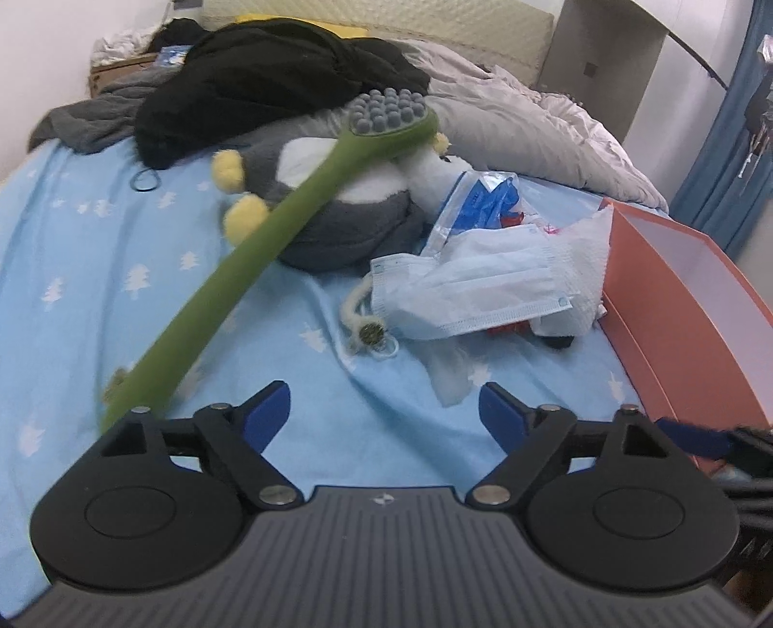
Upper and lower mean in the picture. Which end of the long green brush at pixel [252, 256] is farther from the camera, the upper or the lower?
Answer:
the upper end
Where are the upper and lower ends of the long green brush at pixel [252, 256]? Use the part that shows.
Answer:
[420, 95] and [115, 441]
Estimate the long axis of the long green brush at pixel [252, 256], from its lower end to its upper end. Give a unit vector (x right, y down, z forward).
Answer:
[0.49, -0.76, 0.43]
